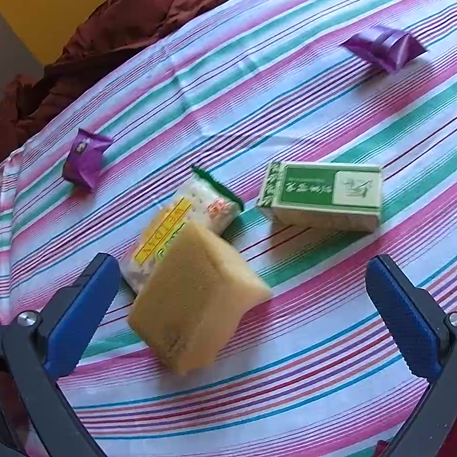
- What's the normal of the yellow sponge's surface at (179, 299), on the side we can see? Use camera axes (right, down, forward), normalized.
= x=-0.49, y=-0.10, z=-0.87
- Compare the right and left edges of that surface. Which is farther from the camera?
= left
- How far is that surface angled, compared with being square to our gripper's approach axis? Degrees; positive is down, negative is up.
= -33
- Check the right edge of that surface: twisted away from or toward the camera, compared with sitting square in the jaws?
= toward
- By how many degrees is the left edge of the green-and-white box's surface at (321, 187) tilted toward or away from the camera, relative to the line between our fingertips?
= away by 22 degrees
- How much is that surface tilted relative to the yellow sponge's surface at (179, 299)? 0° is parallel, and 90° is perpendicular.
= 12 degrees
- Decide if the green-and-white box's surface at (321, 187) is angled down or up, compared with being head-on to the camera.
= up
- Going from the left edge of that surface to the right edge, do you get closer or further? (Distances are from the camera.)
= closer
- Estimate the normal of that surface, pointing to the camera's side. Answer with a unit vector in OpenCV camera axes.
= x=-0.41, y=-0.30, z=-0.86
